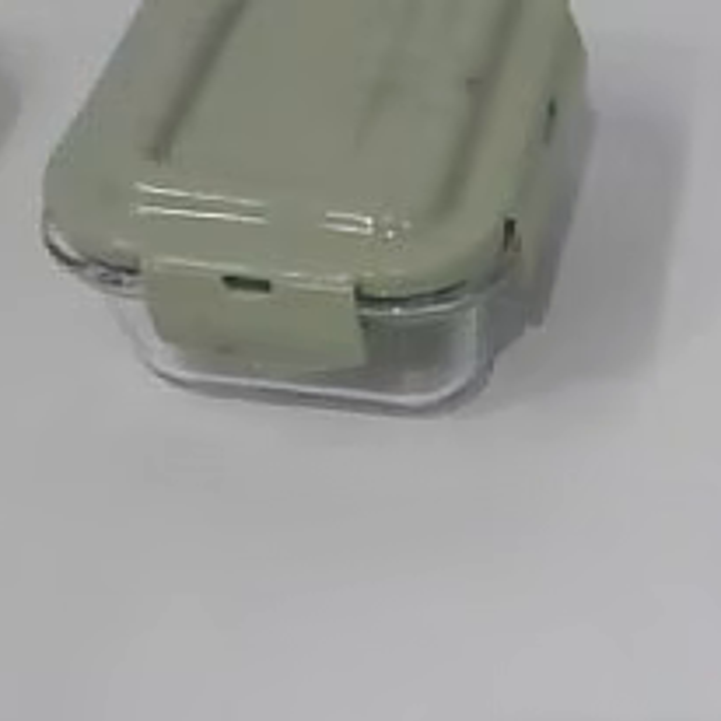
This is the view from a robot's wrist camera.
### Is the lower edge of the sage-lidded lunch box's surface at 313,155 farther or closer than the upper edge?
closer

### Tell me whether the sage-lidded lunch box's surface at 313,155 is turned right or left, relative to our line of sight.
left

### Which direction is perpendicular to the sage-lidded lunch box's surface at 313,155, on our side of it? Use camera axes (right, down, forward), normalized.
x=-0.10, y=-0.74, z=-0.66

